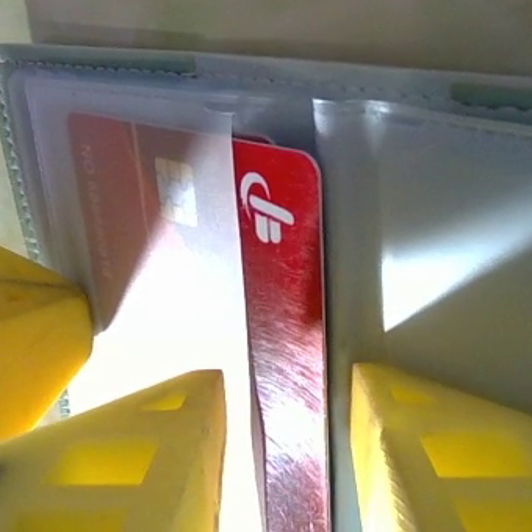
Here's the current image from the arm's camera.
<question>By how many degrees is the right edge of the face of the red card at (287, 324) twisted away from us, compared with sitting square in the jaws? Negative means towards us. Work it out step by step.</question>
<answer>Normal (right, down, forward): (-0.60, 0.43, -0.67)
Line between the fingertips: (1.00, -0.02, -0.03)
Result: -36</answer>
